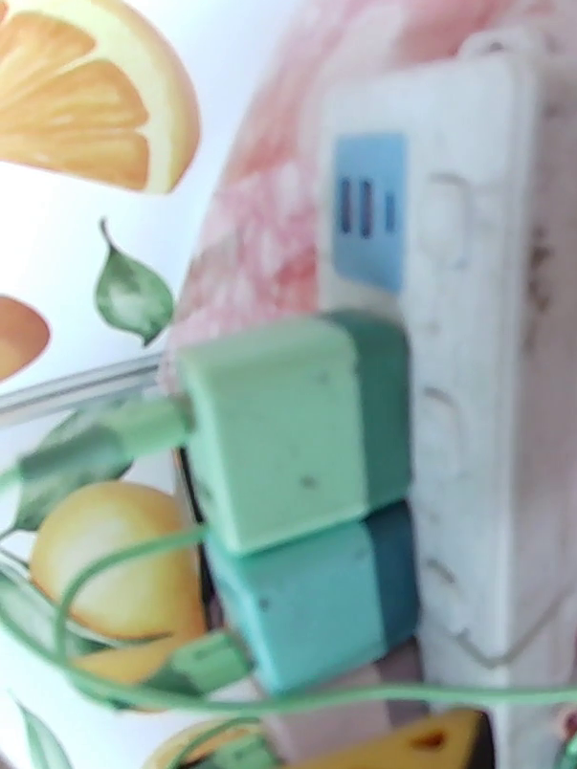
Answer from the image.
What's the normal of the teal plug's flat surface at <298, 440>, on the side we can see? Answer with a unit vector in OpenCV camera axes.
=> [0.31, 0.28, -0.91]
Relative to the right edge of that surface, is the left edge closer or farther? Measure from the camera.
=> Closer.
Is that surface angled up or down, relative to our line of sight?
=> Down.
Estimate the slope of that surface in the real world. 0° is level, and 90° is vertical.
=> 86°.
